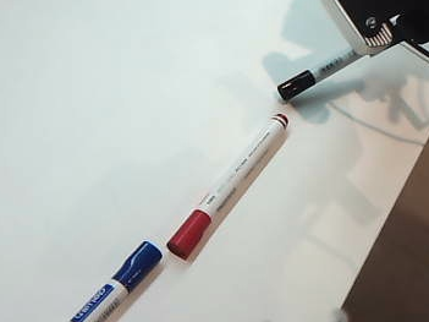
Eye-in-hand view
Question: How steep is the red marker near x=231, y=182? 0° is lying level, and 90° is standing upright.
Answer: 1°

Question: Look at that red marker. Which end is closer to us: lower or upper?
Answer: lower

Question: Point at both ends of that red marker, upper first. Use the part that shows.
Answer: x=286, y=117 and x=172, y=252

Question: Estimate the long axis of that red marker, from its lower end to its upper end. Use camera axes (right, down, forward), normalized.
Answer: [0.57, -0.64, 0.51]

